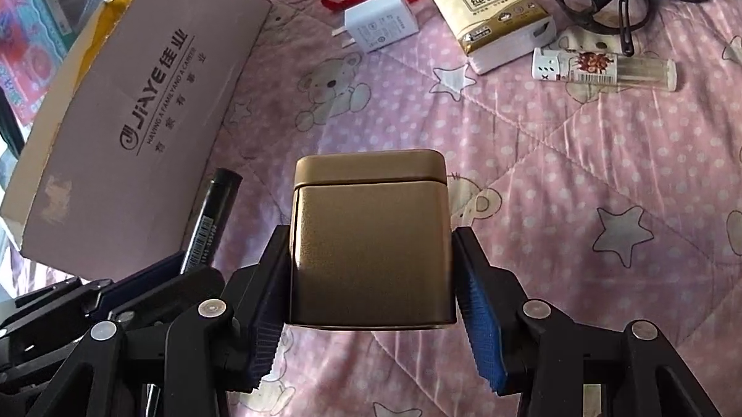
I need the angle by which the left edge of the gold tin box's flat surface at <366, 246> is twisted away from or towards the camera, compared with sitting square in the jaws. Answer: away by 9 deg
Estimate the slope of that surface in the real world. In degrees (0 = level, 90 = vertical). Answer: 19 deg
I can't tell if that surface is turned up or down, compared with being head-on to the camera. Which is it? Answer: up
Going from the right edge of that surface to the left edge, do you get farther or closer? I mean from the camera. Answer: farther
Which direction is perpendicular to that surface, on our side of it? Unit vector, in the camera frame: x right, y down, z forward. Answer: x=-0.16, y=-0.26, z=-0.95
